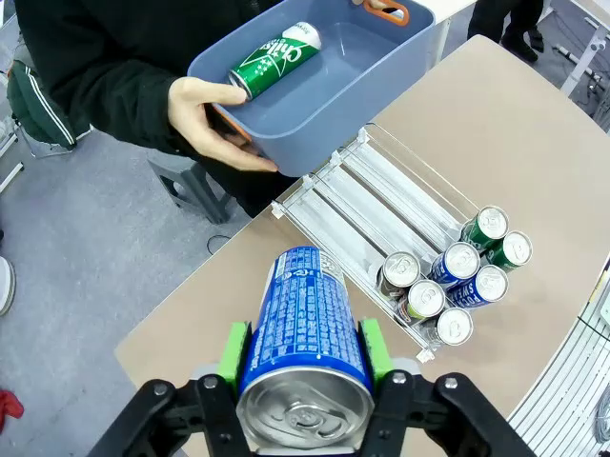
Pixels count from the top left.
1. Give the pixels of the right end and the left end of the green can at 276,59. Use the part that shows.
316,30 and 237,90
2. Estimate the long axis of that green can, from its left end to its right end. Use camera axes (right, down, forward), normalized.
x=0.74, y=-0.67, z=0.03
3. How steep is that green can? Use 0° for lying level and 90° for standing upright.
7 degrees
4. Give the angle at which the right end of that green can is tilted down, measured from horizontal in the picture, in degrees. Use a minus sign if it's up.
-37
